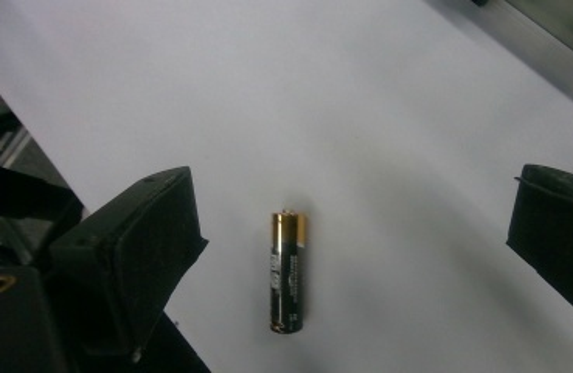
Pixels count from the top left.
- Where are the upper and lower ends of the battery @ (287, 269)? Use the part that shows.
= (288, 210) and (285, 333)
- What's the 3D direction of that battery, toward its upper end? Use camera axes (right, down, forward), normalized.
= (0.03, -1.00, 0.08)
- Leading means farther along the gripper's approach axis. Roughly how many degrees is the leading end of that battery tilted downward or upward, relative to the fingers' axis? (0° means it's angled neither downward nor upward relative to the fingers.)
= up by 67 degrees
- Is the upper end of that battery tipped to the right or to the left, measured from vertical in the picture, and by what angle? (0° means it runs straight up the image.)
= right by 2 degrees
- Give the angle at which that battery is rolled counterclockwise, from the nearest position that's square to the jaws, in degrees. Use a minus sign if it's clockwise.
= -1
